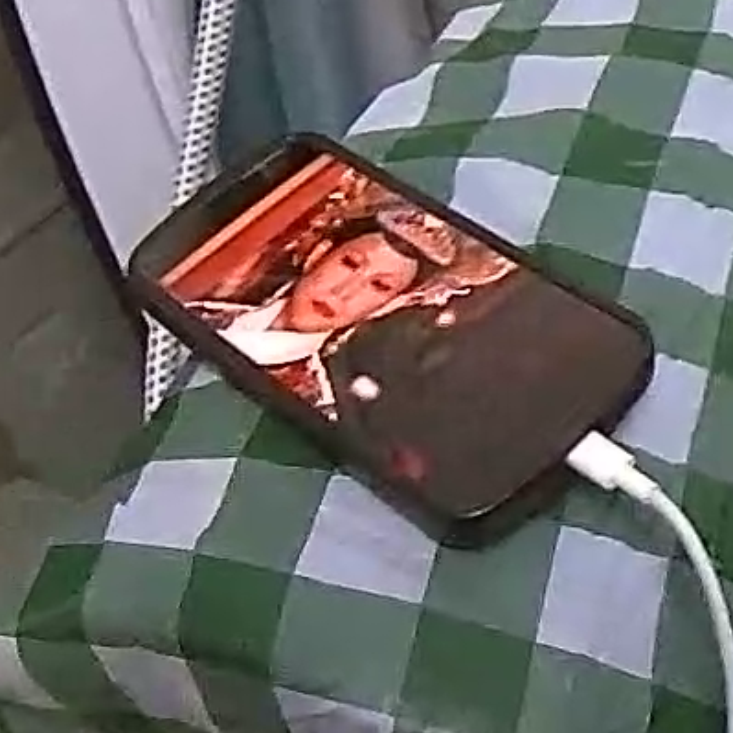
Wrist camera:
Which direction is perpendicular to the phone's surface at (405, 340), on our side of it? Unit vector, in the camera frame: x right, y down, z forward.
[-0.22, -0.70, -0.68]
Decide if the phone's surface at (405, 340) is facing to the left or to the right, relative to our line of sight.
Left
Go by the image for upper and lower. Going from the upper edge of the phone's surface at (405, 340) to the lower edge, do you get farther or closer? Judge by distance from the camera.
Closer
